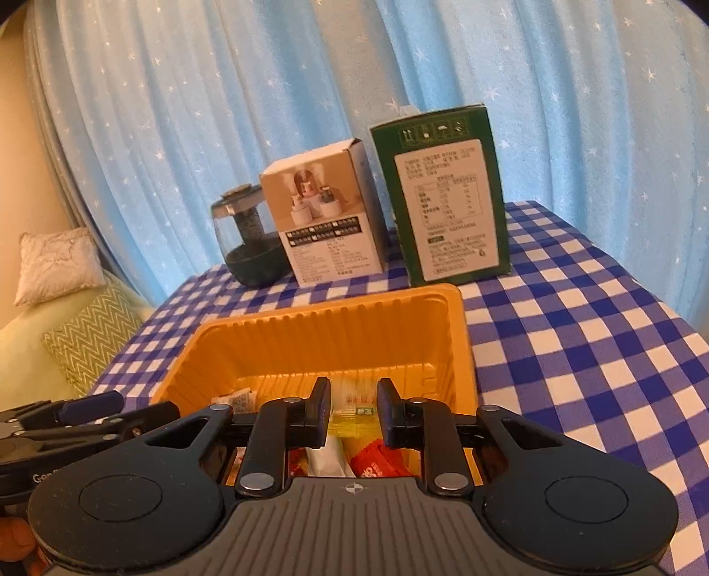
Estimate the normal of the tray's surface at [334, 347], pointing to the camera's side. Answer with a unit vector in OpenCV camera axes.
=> (-0.22, 0.35, -0.91)
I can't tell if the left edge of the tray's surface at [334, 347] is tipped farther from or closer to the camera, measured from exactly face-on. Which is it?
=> Farther.
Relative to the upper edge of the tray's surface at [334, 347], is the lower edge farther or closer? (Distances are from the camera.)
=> Farther.
